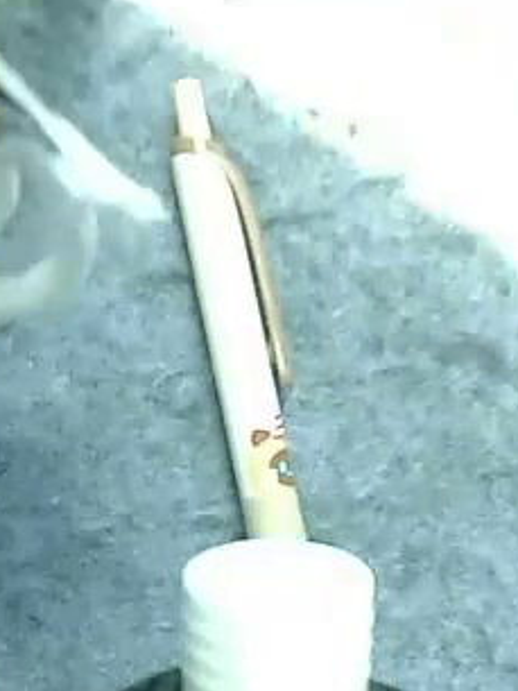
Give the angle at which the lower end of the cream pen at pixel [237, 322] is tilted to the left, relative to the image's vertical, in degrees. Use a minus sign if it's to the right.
-11
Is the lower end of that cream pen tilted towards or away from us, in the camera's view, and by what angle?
Towards us by 14°
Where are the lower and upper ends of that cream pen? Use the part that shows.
[280, 542] and [191, 78]
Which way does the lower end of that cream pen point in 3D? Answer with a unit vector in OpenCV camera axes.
x=0.18, y=0.96, z=-0.20
